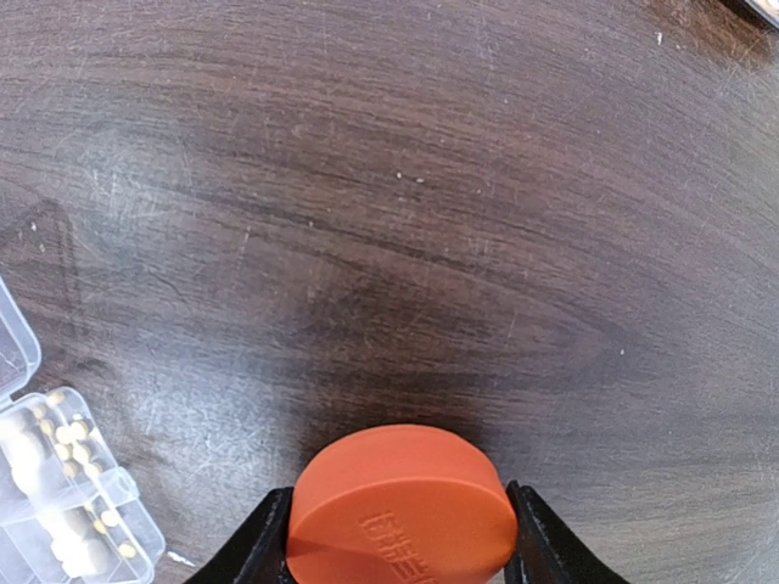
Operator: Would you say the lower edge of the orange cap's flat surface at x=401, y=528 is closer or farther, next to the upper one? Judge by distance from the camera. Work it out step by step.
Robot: Normal (right, down, forward): x=0.06, y=0.15, z=-0.99
Result: farther
